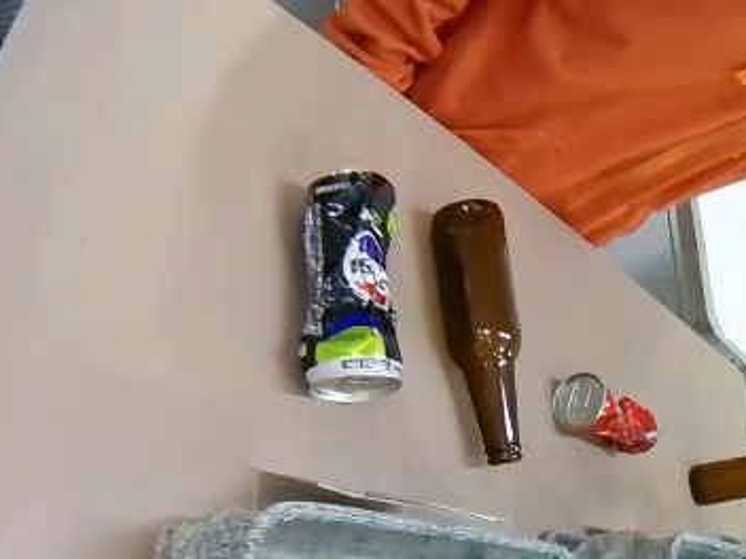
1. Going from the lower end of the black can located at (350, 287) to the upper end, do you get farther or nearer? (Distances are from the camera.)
Farther
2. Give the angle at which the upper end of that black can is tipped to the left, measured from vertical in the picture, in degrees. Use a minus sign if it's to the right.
1
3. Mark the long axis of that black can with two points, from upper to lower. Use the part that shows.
(350, 172) and (353, 401)
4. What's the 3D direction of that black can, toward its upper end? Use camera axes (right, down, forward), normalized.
[-0.04, -0.93, 0.37]
